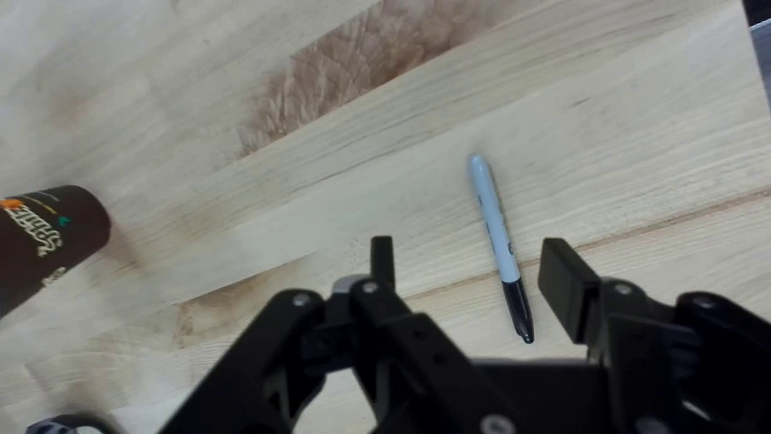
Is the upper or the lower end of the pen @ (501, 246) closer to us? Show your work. Ends: lower (529, 343); upper (475, 154)
Axis, upper to lower (right, down, forward): x=0.32, y=0.91, z=0.26
Result: upper
